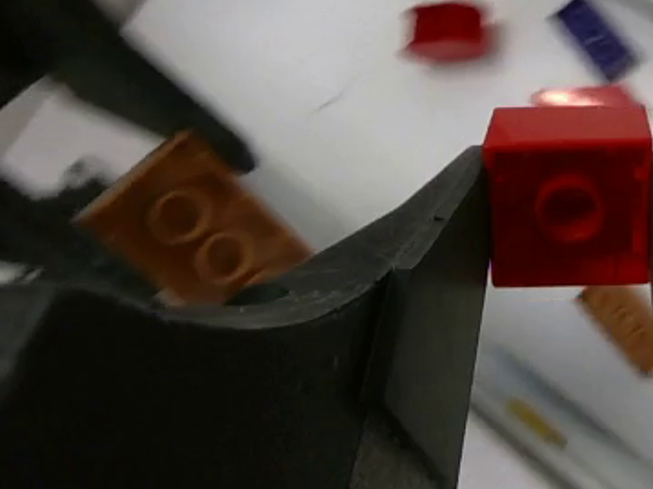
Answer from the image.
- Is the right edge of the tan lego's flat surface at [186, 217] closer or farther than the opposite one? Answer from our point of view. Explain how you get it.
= Normal (right, down, forward): (0.42, 0.07, -0.91)
Result: Farther
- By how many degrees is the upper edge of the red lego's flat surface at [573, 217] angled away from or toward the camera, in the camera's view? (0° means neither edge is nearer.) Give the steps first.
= Normal (right, down, forward): (-0.31, 0.54, -0.78)
Result: Toward the camera by 31 degrees
